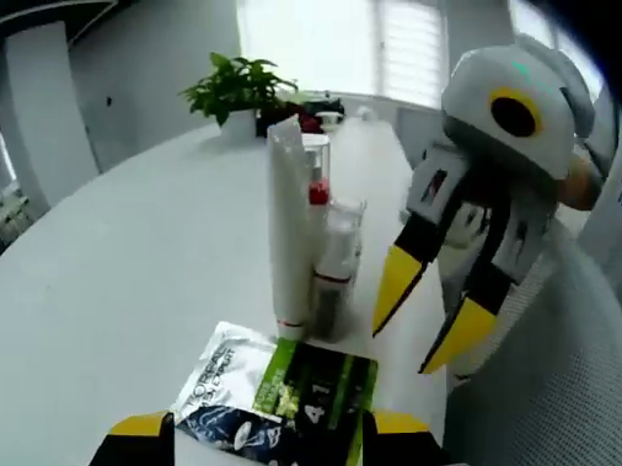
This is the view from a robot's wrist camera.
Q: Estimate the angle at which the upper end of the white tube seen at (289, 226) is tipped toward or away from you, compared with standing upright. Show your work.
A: Ends: upper (285, 116); lower (290, 338)
Axis, lower to upper (right, down, forward): (0.04, -0.85, -0.53)
Up: (0.03, -0.84, -0.54)
Result: away by 1 deg
